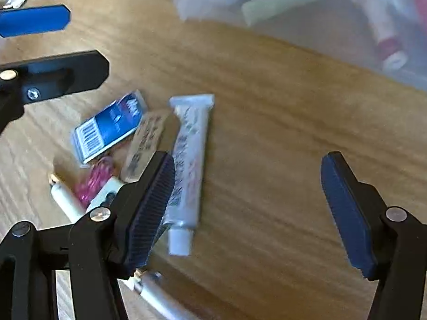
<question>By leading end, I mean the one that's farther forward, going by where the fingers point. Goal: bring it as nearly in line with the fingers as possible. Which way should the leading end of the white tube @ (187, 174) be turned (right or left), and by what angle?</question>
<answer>turn it left by 1 degree</answer>
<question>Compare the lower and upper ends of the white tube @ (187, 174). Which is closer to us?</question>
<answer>lower</answer>
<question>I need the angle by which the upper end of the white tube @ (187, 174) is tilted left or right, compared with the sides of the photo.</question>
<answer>right by 7 degrees</answer>
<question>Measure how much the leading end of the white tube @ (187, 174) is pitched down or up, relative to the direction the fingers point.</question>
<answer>up by 34 degrees</answer>
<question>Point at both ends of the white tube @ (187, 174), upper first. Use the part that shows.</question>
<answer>(198, 92) and (179, 256)</answer>
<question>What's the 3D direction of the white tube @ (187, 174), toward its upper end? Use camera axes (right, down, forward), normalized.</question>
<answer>[0.07, -0.89, 0.45]</answer>
